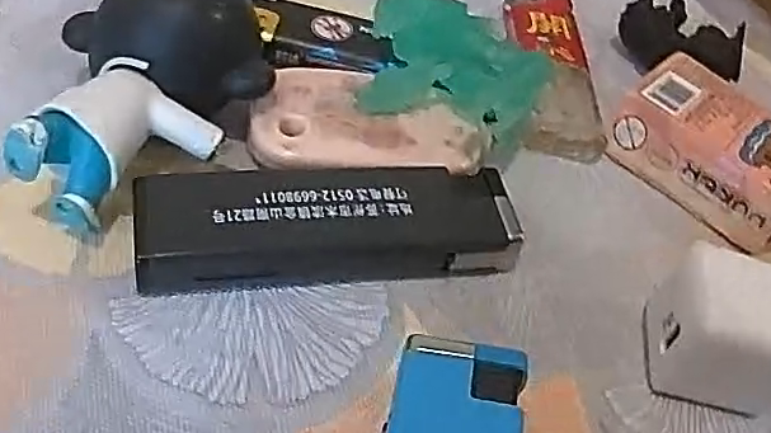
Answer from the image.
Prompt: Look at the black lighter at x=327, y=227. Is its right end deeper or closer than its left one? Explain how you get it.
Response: Ends: right x=523, y=222; left x=132, y=238
Axis, left to right (right, down, forward): [0.92, -0.03, 0.38]
Result: deeper

